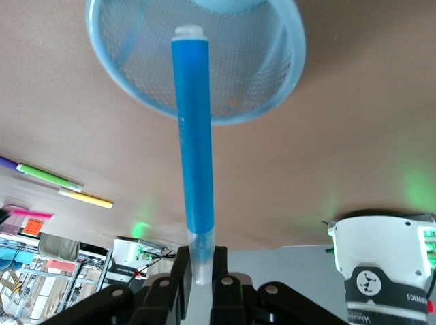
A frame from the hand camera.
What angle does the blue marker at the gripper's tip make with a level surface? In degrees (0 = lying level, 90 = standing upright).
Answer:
35 deg
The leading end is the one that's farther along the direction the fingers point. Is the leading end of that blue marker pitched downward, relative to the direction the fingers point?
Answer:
Yes
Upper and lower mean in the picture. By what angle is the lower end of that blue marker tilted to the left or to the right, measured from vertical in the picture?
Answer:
4 deg to the right
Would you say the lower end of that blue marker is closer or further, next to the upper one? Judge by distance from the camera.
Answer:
Further
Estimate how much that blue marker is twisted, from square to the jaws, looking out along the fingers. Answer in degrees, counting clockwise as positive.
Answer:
-1
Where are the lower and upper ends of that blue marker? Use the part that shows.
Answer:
(204,284) and (188,24)
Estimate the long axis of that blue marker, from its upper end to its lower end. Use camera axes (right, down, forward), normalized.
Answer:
x=0.02, y=0.90, z=0.44
